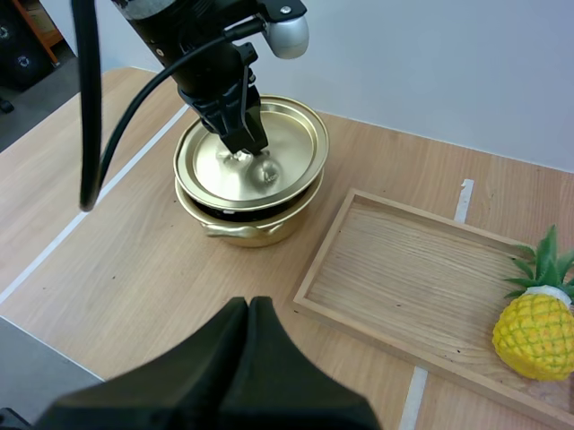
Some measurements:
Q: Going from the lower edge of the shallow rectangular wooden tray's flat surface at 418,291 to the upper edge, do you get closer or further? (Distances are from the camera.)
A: Further
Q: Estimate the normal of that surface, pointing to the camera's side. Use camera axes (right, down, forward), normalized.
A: x=-0.09, y=-0.58, z=-0.81
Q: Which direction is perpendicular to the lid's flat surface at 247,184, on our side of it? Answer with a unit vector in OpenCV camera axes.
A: x=-0.07, y=-0.60, z=-0.79
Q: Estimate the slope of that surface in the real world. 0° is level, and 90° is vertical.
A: 1°
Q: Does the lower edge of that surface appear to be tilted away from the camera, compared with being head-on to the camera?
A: No
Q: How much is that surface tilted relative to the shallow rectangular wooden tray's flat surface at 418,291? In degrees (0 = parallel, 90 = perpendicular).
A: 2°
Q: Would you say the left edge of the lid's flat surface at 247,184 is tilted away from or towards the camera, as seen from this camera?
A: Away
